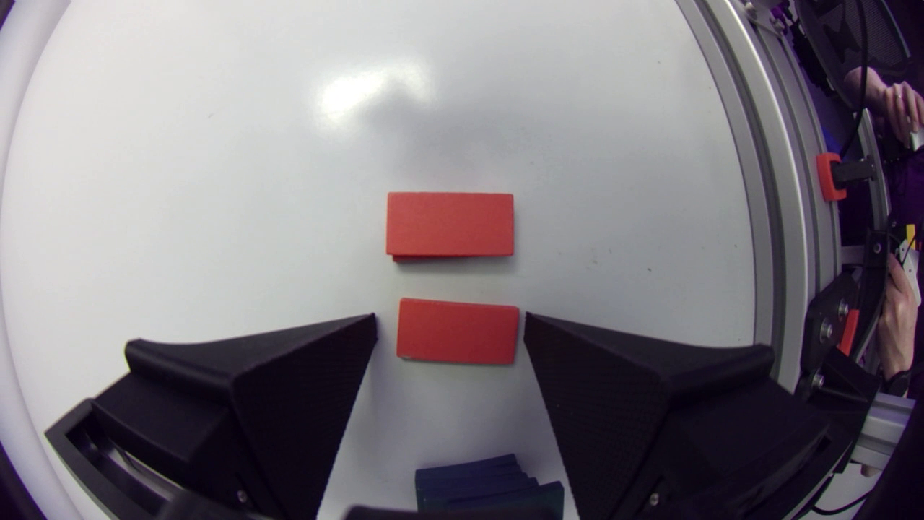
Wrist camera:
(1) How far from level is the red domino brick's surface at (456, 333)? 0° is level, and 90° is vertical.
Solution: 2 degrees
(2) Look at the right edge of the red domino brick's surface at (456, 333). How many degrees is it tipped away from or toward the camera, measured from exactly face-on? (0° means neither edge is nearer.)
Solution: Away by 3 degrees
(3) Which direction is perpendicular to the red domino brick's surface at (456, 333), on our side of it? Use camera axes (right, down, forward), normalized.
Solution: x=0.07, y=-0.03, z=-1.00
